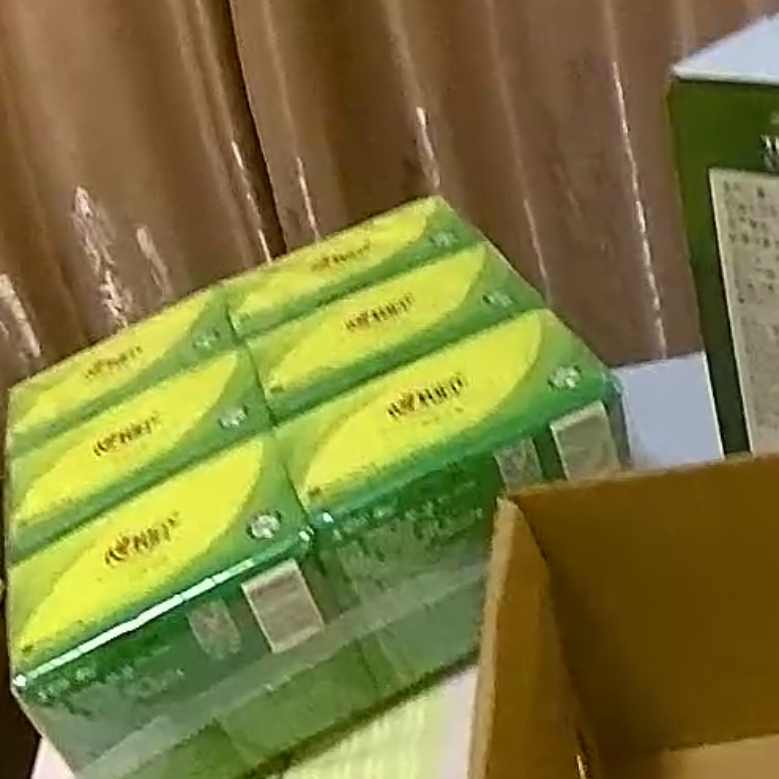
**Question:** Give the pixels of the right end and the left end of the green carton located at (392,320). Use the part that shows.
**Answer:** (528,261) and (259,384)

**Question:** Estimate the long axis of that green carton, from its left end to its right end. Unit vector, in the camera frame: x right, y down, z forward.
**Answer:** x=0.91, y=-0.40, z=0.14

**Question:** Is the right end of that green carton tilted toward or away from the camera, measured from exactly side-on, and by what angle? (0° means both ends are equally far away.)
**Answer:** Away by 10°.

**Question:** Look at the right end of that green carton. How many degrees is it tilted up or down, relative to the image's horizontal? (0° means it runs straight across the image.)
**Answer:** Up by 25°.

